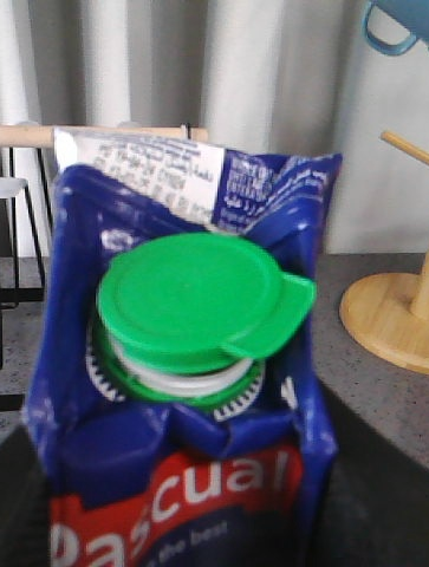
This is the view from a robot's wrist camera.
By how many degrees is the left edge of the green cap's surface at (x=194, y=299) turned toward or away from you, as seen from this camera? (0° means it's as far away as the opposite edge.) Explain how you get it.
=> Normal (right, down, forward): (-0.01, -0.70, -0.71)
Result: 2° away
